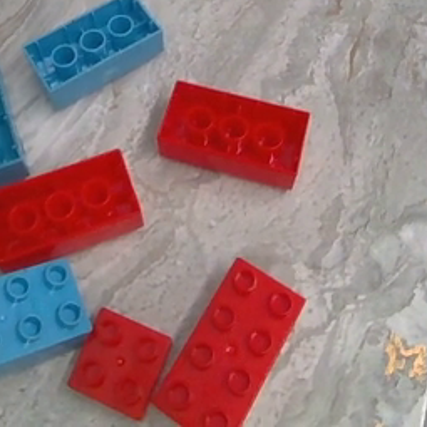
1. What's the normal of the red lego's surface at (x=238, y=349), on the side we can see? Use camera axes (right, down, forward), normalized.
x=0.04, y=-0.30, z=-0.95
